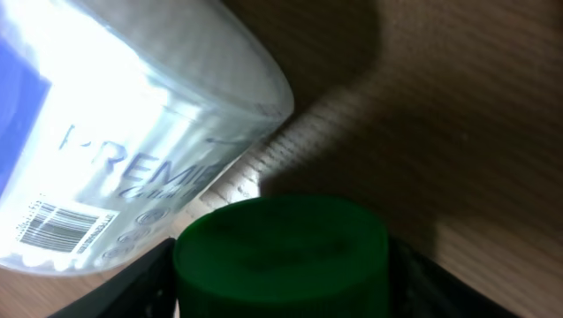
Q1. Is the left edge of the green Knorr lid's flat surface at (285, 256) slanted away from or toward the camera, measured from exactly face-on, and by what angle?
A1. 2° away.

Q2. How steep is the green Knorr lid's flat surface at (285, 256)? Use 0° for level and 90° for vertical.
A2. 82°.

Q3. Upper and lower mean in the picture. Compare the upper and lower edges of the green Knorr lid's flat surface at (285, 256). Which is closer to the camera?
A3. Lower.

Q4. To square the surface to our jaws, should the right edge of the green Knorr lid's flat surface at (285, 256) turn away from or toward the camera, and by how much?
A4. Turn it 2° away from the camera.

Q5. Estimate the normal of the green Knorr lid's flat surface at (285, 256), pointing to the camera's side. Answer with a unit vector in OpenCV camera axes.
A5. x=-0.03, y=-0.93, z=-0.37

